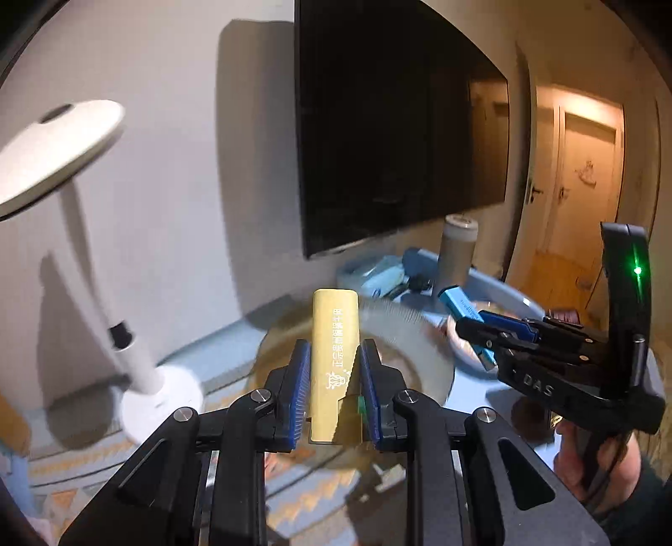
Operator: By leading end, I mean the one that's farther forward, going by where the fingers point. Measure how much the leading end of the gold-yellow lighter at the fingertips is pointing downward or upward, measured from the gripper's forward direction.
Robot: 42° up
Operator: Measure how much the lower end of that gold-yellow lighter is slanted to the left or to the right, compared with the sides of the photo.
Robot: 1° left
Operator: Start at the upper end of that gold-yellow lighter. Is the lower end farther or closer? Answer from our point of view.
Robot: closer
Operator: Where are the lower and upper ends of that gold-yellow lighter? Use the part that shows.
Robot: (333, 445) and (336, 289)
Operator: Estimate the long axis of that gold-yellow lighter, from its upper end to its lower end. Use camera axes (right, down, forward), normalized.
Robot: x=-0.01, y=0.82, z=-0.57
